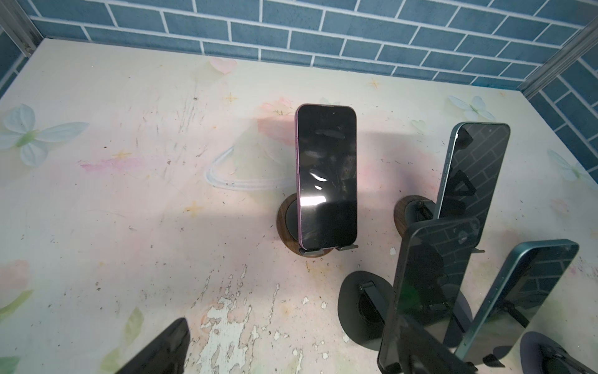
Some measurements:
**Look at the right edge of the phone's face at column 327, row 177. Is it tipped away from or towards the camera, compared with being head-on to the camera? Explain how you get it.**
Normal (right, down, forward): x=0.29, y=0.02, z=-0.96
Result: Away

